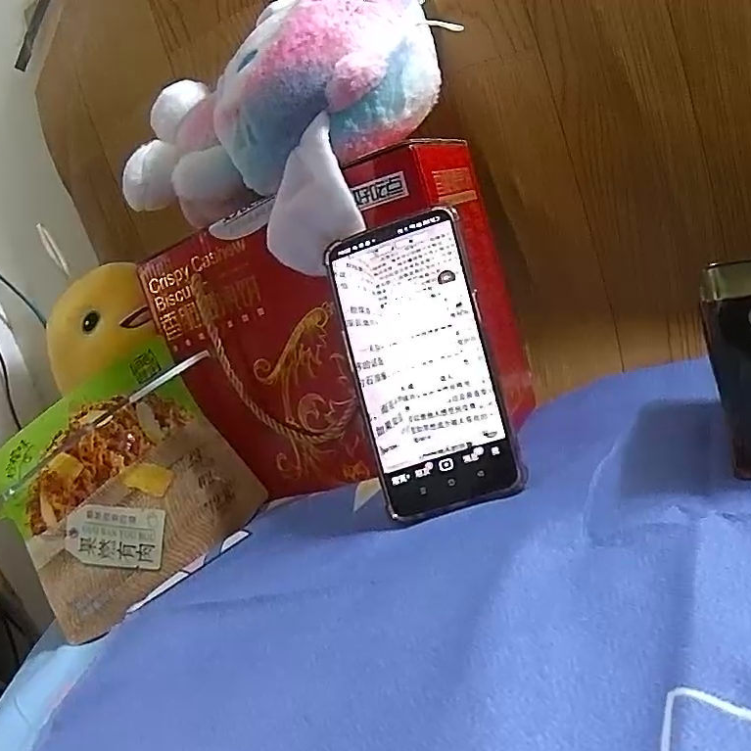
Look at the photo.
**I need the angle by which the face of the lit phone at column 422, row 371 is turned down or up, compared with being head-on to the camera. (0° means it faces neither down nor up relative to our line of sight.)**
6 degrees up.

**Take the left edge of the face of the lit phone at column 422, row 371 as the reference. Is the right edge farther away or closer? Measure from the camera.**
Closer.

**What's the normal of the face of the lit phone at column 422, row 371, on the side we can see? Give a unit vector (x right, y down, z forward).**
(-0.29, -0.09, -0.95)

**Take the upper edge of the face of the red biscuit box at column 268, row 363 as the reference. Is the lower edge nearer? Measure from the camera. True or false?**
False.

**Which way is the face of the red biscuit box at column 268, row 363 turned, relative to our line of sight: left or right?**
Left.

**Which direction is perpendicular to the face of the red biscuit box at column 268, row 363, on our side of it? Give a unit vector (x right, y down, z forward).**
(-0.37, 0.29, -0.88)

